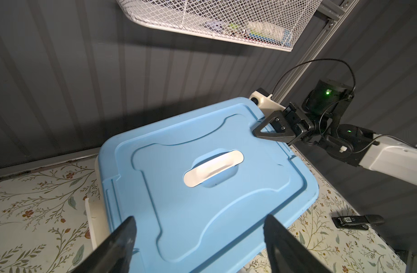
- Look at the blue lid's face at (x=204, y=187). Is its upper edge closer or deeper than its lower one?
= deeper
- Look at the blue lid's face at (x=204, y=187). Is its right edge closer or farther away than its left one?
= farther away
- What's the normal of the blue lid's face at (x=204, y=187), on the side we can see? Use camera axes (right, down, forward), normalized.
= [0.19, -0.53, -0.82]
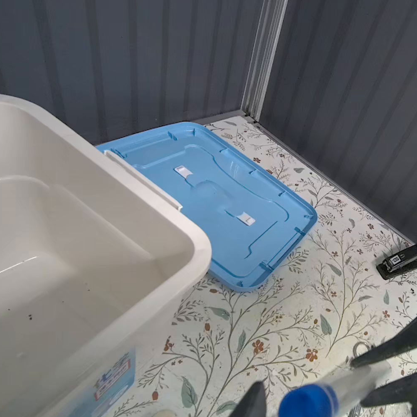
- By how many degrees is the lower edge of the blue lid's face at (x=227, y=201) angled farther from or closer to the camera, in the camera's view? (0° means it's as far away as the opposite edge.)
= closer to the camera by 47°
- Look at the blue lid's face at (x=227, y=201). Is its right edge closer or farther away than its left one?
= farther away
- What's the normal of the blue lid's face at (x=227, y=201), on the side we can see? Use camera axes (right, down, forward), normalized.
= [0.13, -0.70, -0.70]
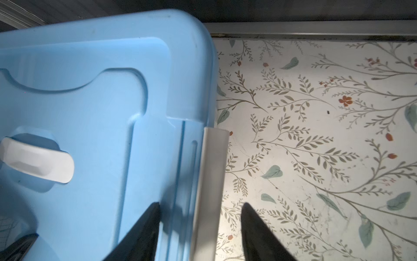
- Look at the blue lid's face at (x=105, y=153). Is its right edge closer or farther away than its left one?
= closer
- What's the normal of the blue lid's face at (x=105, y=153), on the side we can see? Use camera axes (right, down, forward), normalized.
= [-0.25, -0.04, -0.97]
